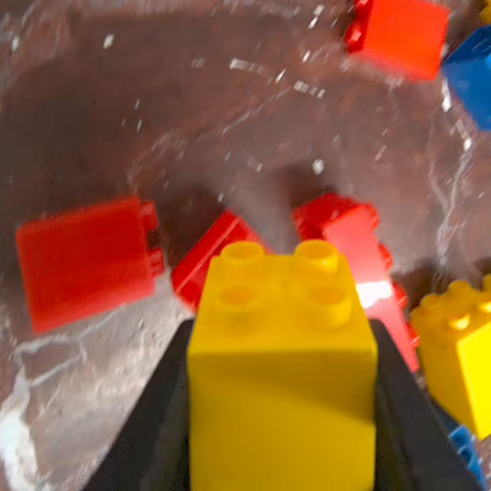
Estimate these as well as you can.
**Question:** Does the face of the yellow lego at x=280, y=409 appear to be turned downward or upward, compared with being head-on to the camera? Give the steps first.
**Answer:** Normal (right, down, forward): (-0.01, 0.39, -0.92)
Result: Downward

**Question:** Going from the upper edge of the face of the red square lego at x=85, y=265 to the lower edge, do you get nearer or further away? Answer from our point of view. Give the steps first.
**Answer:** Normal (right, down, forward): (0.25, 0.23, -0.94)
Result: Further away

